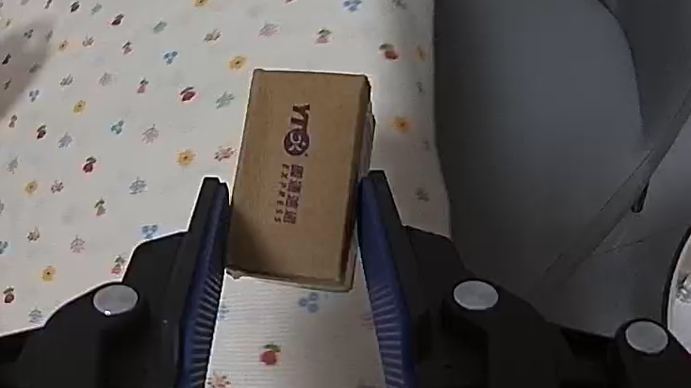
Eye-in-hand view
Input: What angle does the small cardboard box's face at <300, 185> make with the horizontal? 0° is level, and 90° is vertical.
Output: 24 deg
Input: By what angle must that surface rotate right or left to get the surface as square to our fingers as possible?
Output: turn it 9 deg right
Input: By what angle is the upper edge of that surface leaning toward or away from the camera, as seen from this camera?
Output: 6 deg away from the camera
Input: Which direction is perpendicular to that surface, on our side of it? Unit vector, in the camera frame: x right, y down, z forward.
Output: x=-0.04, y=-0.08, z=-1.00
